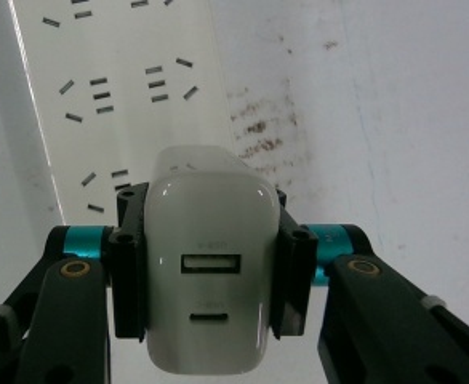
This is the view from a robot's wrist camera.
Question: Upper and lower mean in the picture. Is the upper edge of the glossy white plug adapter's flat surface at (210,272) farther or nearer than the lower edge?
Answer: nearer

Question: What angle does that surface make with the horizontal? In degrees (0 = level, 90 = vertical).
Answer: 8°

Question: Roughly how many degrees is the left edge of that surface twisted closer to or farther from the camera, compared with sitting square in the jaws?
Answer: 0°

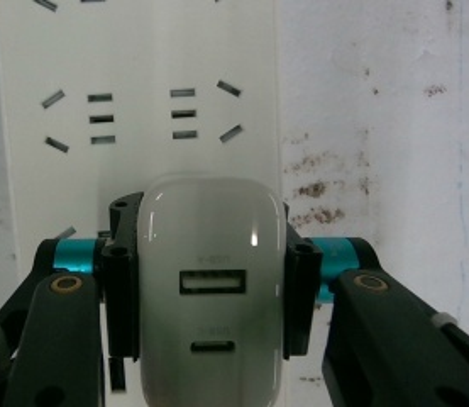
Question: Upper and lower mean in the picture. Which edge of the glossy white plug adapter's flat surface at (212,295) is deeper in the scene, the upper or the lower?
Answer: lower

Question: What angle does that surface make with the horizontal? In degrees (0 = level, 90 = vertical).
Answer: 1°

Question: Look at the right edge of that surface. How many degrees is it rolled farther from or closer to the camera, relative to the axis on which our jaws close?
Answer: 0°

